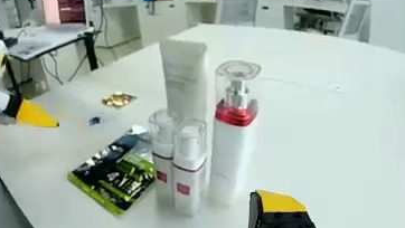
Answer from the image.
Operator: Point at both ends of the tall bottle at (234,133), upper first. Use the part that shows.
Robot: (236,61) and (224,203)
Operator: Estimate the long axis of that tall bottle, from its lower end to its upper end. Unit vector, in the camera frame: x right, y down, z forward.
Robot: x=-0.02, y=-0.90, z=-0.44
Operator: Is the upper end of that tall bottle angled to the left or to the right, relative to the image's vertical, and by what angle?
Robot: 5° to the right
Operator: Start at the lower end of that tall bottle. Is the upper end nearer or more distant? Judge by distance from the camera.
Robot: Nearer
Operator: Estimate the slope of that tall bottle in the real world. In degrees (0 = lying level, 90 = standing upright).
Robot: 84°
